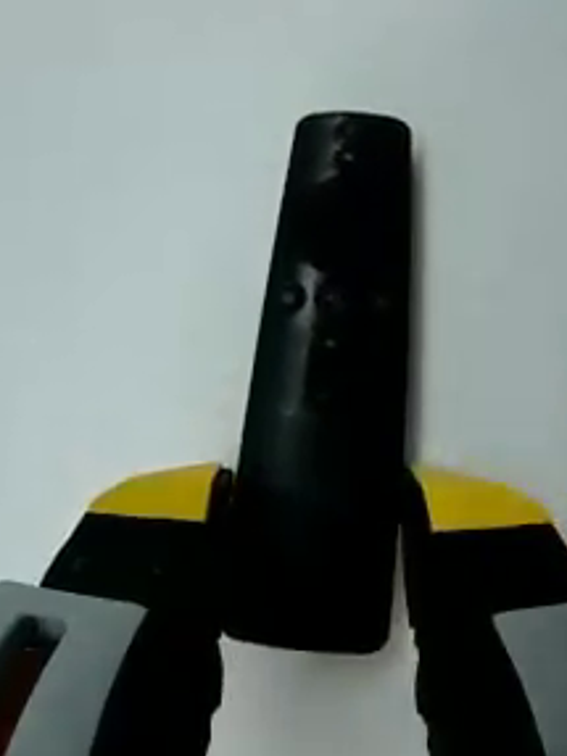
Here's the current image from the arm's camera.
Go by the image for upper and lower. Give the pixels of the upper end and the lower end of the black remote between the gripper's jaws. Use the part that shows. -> <355, 114> and <300, 649>
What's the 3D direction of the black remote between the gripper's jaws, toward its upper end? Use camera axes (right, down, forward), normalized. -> (0.13, -0.98, 0.18)
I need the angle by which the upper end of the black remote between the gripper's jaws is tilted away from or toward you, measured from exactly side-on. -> away by 13 degrees
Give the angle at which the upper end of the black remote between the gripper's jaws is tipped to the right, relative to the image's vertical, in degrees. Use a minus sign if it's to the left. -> 6
